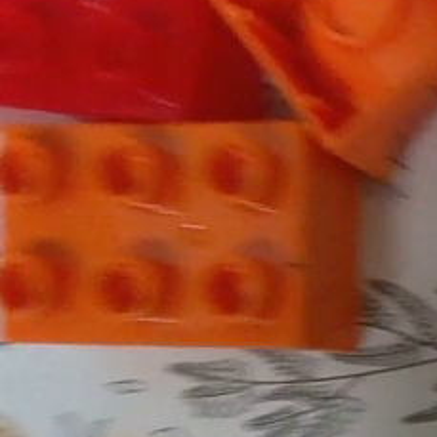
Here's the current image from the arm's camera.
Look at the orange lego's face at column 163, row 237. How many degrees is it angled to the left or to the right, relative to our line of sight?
To the left by 36 degrees.
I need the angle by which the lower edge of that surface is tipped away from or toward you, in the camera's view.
Toward me by 8 degrees.
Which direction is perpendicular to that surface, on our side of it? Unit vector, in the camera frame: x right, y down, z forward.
[-0.54, -0.14, -0.83]
